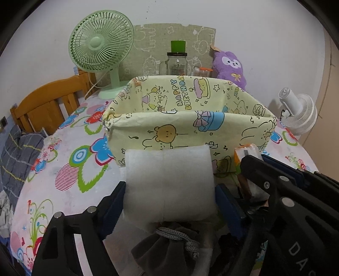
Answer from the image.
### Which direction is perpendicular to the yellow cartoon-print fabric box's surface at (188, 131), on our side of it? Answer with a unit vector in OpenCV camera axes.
(0.06, 0.63, -0.78)

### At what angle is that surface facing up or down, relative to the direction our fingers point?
Down by 28°

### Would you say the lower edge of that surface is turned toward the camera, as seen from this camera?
No

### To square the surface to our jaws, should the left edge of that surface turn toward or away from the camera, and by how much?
Turn it away from the camera by 4°

